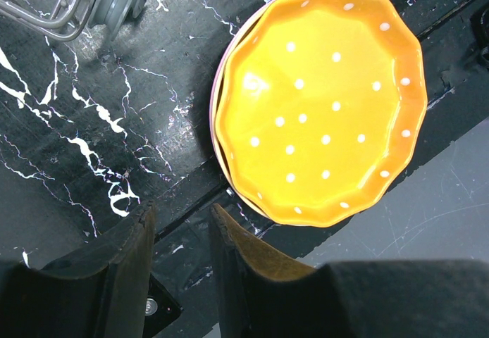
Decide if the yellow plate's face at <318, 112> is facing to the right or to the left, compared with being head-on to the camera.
to the right
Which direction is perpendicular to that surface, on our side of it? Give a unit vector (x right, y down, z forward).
x=0.40, y=0.20, z=-0.89
